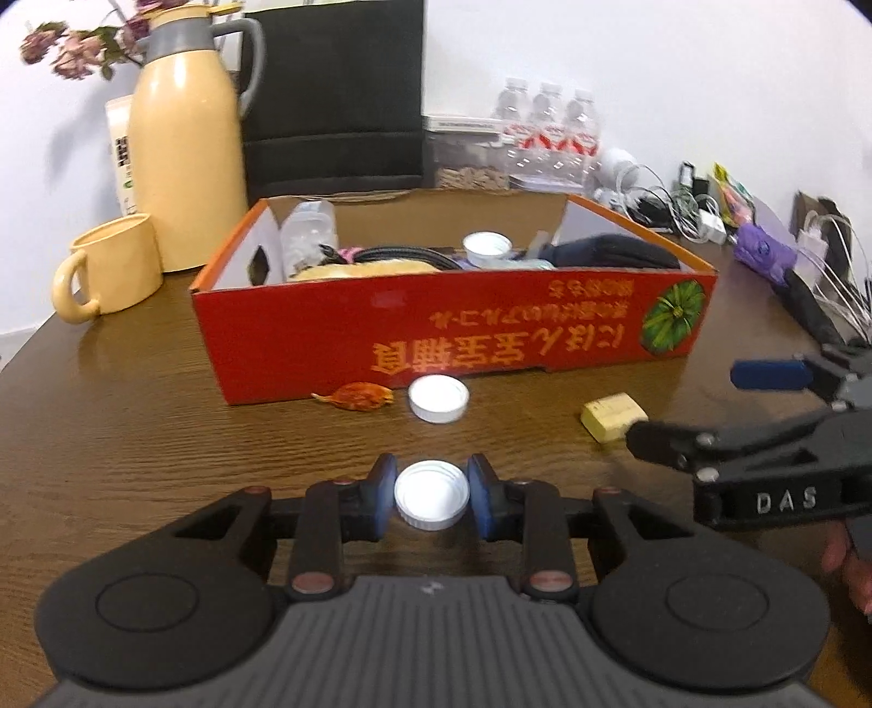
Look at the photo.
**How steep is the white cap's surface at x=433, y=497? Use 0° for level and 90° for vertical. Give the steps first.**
Normal (right, down, forward): x=0.04, y=-0.64, z=-0.77
Up: x=0.03, y=-0.84, z=-0.55
Result: 17°

